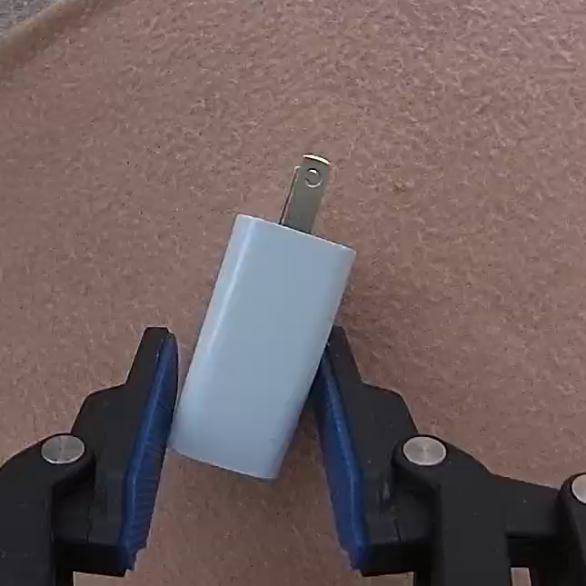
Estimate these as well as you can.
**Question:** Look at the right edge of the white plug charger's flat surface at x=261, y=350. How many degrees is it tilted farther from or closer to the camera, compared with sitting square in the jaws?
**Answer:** 1° farther

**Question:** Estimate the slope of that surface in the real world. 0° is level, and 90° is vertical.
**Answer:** 18°

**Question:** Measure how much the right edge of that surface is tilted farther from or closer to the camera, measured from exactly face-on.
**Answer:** 3° farther

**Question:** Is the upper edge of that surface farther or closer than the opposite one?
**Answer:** closer

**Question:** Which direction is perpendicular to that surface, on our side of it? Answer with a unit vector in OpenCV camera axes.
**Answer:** x=0.11, y=0.07, z=-0.99

